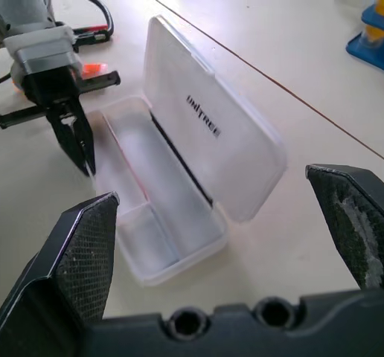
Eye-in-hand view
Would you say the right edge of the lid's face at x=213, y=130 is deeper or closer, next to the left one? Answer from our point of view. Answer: closer
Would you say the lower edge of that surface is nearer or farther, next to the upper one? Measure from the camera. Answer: farther
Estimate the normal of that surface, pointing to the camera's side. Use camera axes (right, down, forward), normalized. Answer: x=-0.83, y=0.19, z=-0.53
